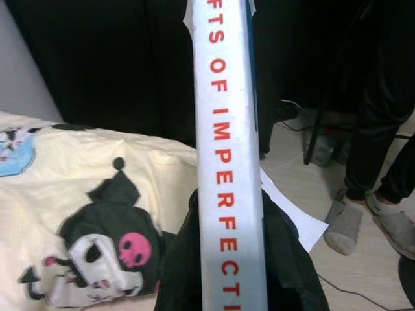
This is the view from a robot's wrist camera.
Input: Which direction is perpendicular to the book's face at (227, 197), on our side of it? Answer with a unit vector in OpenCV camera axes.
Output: x=-0.19, y=-0.12, z=-0.97
